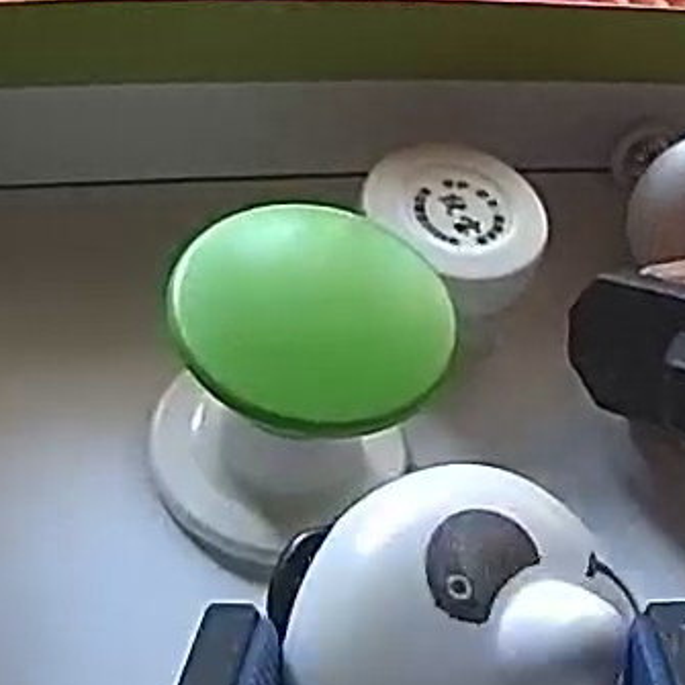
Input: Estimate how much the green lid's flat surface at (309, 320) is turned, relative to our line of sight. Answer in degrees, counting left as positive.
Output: -12
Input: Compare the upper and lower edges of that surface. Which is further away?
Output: upper
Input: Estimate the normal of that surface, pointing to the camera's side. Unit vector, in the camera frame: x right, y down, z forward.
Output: (0.18, -0.60, -0.78)
